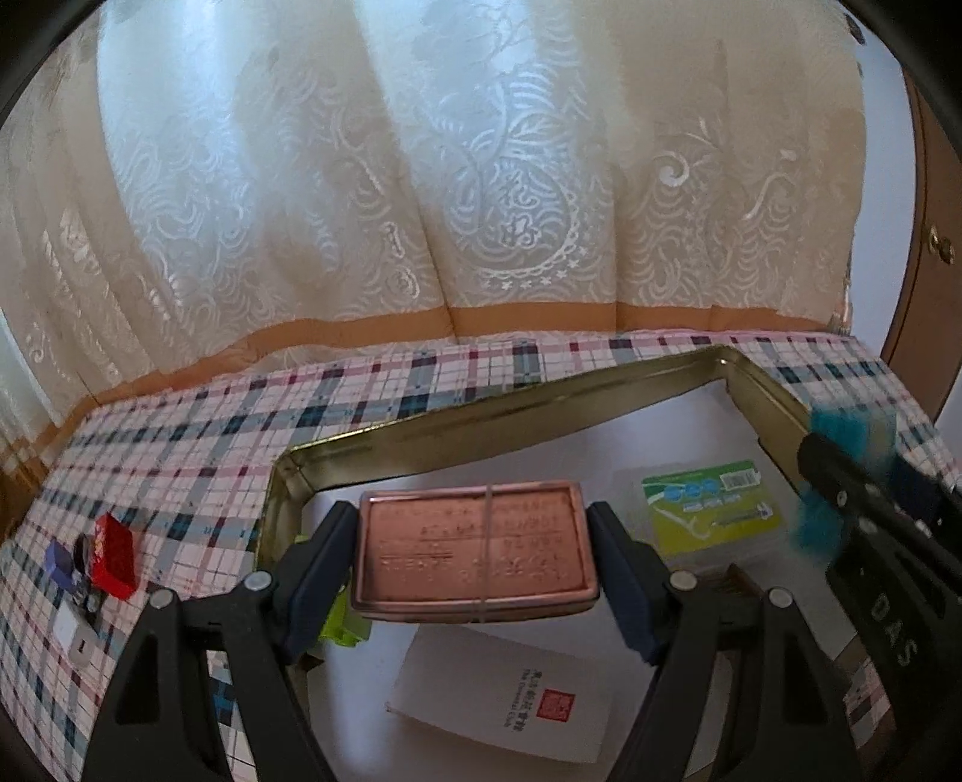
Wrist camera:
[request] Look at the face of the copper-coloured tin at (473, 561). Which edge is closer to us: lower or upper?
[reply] lower
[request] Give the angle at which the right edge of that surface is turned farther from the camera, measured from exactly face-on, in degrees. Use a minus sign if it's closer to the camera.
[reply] -5
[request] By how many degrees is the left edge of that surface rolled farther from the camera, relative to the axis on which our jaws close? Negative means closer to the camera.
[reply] 6
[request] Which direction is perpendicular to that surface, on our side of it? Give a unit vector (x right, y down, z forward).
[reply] x=-0.07, y=-0.69, z=-0.72
